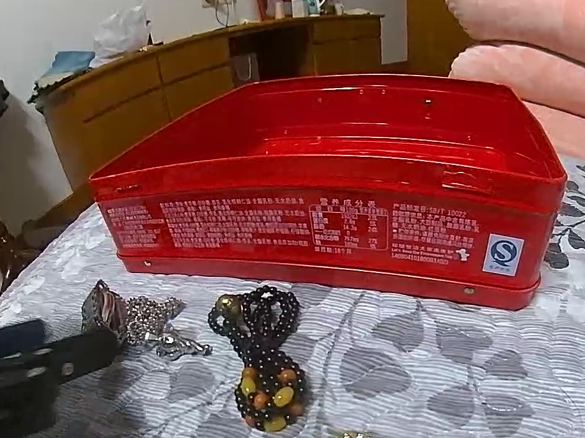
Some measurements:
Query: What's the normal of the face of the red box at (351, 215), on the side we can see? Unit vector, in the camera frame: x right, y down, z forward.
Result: (-0.35, 0.50, -0.80)
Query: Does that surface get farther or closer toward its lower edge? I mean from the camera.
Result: farther
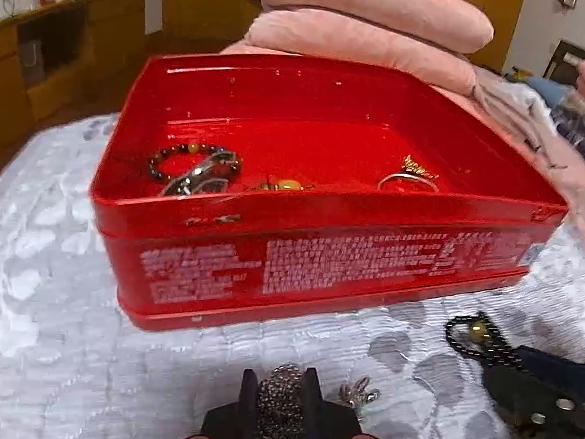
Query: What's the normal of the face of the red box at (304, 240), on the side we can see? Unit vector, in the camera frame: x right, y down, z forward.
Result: (0.24, 0.62, -0.75)
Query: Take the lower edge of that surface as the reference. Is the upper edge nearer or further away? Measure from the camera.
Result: nearer
